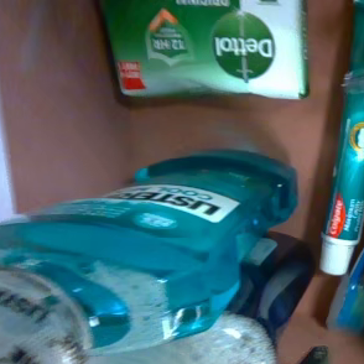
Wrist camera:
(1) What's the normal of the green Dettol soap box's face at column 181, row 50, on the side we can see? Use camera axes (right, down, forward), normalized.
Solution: x=-0.46, y=0.28, z=-0.84
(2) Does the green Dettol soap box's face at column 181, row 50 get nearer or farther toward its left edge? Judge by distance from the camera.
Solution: Farther
